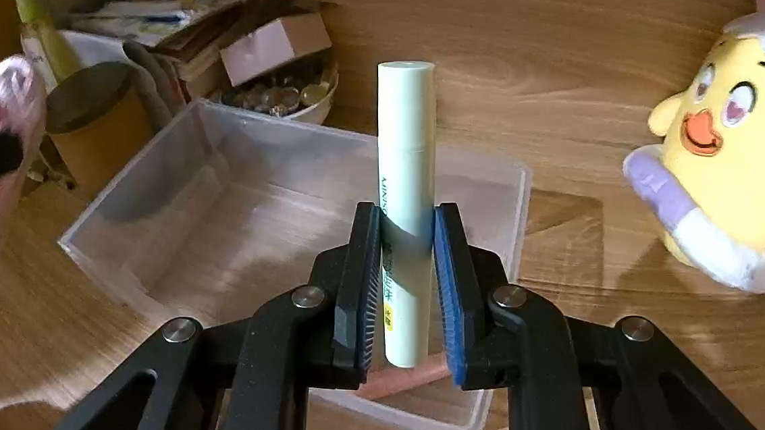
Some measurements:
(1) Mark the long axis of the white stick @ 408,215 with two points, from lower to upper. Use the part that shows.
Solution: 408,367 and 407,62
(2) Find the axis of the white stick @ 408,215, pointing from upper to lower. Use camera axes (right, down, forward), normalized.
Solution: (0.02, 0.89, 0.45)
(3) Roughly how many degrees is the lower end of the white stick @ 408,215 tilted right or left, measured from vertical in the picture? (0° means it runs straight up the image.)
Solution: 0°
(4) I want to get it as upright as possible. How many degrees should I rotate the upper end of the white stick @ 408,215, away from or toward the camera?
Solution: Turn it 24° toward the camera
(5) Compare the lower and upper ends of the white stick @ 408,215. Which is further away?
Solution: Lower
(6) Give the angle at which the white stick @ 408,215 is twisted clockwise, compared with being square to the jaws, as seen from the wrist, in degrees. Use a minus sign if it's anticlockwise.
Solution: -1
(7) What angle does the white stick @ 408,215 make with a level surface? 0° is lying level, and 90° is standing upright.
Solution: 66°
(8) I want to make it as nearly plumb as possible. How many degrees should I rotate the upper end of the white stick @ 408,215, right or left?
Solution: Turn it 2° left
